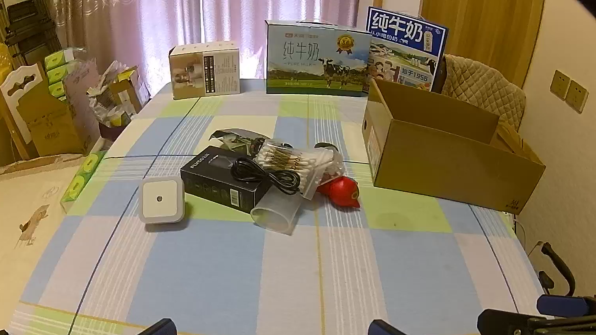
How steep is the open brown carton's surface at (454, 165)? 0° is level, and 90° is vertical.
89°.
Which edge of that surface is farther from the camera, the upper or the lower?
Lower.
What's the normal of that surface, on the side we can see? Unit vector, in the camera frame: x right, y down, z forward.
[-0.07, 0.57, -0.82]
